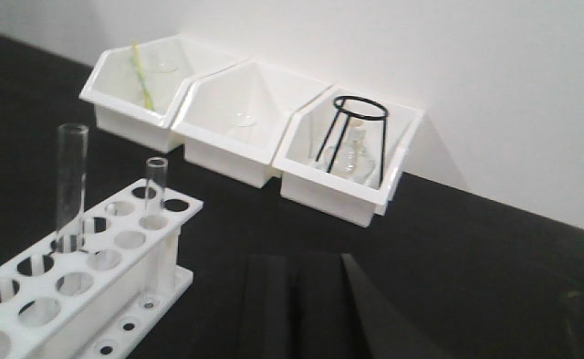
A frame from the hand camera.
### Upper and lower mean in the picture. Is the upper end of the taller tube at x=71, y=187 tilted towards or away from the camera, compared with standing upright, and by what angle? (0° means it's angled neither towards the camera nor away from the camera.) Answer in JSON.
{"direction": "away", "degrees": 3}

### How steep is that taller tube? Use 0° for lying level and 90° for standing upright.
86°.

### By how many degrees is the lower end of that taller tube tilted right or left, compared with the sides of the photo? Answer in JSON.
{"direction": "left", "degrees": 2}

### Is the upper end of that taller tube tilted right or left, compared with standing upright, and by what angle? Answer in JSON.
{"direction": "right", "degrees": 3}

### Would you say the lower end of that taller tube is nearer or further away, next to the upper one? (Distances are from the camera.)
Further away.

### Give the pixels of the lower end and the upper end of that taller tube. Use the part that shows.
x=69, y=252 and x=72, y=123

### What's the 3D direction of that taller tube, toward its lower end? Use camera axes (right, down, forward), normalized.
x=-0.22, y=0.87, z=0.44

